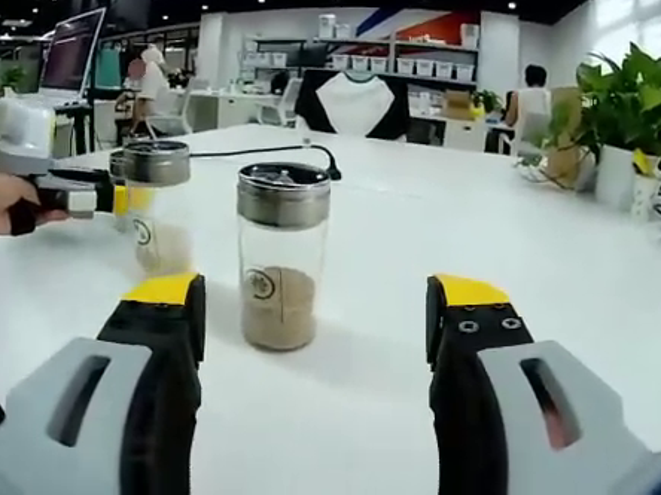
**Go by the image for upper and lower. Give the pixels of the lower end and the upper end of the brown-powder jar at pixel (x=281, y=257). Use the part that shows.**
(x=276, y=351) and (x=287, y=162)

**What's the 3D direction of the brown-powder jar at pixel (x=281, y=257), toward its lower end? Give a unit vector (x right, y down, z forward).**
(-0.11, 0.89, 0.45)

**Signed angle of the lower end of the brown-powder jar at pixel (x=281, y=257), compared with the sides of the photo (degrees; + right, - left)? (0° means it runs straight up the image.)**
-4

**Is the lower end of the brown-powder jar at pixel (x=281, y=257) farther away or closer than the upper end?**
Farther away

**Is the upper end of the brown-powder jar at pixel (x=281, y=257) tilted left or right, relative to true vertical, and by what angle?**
Right by 1 degree

